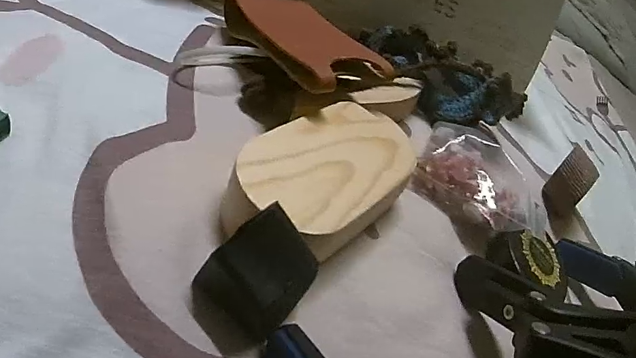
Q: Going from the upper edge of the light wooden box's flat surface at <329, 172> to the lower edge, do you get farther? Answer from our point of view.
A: No.
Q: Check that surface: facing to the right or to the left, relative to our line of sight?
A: To the right.
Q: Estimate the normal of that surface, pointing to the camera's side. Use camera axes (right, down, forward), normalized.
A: x=0.36, y=-0.68, z=-0.64
